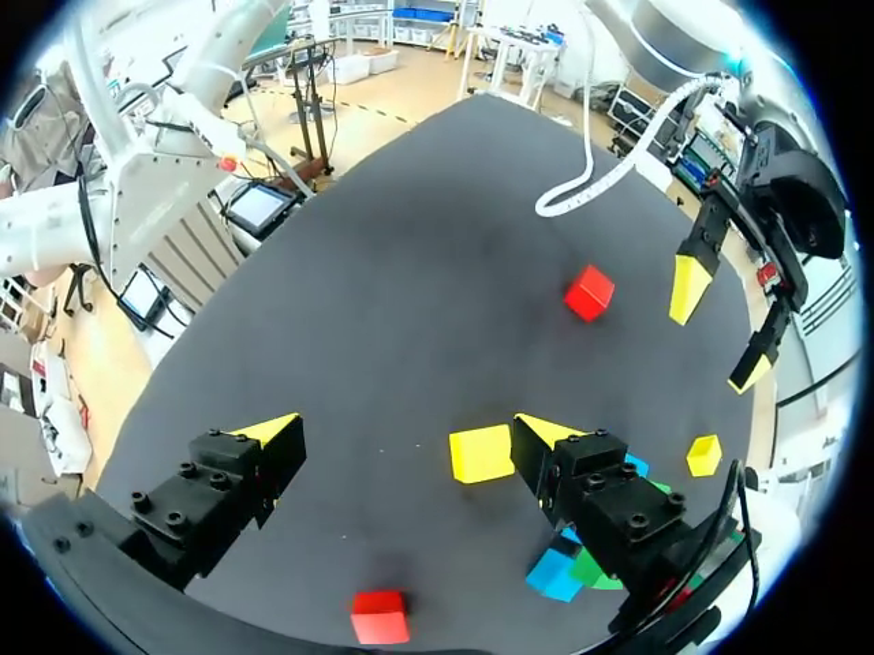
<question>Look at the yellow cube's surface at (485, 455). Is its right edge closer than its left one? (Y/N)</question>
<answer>N</answer>
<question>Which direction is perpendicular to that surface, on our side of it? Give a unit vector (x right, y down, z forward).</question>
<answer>x=0.14, y=-0.35, z=-0.92</answer>
